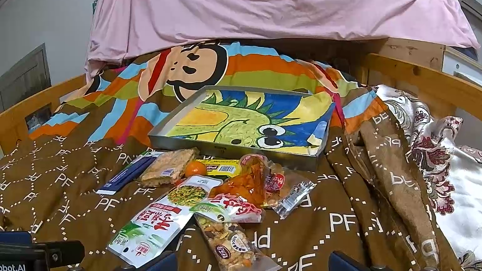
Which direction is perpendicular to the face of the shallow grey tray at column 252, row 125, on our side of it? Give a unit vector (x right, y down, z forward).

x=-0.12, y=-0.83, z=-0.54

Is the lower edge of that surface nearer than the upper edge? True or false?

True

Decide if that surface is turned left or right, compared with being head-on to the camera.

Left

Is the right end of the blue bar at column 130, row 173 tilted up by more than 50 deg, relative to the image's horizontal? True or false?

False

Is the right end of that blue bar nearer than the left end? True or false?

False

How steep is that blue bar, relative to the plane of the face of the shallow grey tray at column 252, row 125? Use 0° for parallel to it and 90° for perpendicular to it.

16 deg

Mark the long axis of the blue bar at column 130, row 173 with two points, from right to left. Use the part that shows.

column 162, row 150 and column 99, row 197

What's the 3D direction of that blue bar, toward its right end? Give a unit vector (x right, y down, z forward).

x=0.31, y=-0.30, z=0.90

